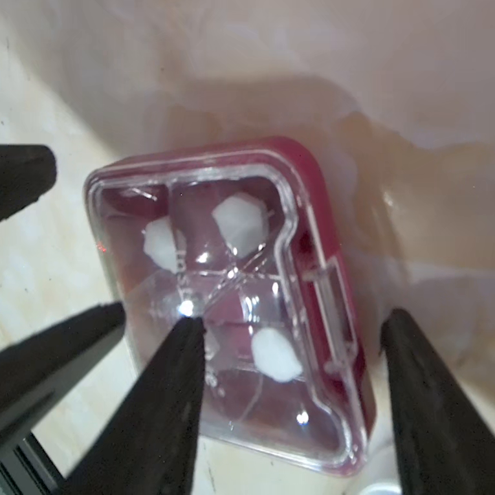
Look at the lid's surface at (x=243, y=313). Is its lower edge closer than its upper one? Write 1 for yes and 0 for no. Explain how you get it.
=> Normal (right, down, forward): (-0.57, 0.39, -0.72)
Result: 0
